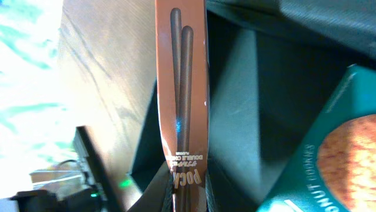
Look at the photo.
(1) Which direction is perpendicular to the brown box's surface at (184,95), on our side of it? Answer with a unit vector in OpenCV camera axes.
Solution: (-0.05, -0.04, -1.00)
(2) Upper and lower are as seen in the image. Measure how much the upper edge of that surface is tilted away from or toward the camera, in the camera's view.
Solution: 5° away
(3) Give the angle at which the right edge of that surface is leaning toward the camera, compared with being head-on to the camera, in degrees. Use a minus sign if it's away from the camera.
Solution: 4
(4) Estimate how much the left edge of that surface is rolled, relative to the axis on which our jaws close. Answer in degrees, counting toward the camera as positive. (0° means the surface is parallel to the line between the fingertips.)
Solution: -3
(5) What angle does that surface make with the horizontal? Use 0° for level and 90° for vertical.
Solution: 41°
